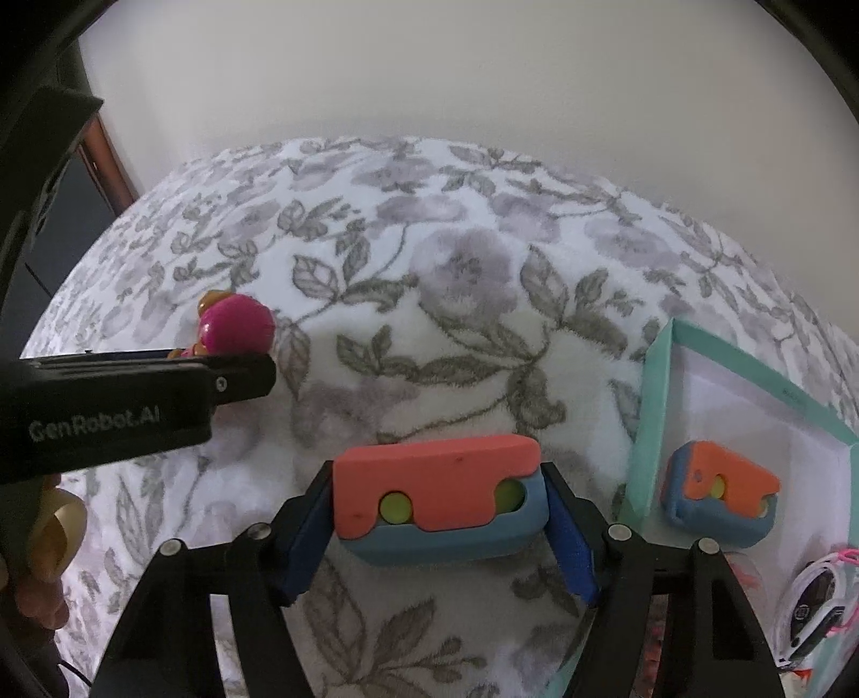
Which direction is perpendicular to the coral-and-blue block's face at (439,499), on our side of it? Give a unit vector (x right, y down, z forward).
(-0.04, -0.43, -0.90)
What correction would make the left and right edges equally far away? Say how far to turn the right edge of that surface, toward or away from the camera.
turn it away from the camera by 1°
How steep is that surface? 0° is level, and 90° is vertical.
8°
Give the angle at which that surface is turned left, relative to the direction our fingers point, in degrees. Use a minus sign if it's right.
2
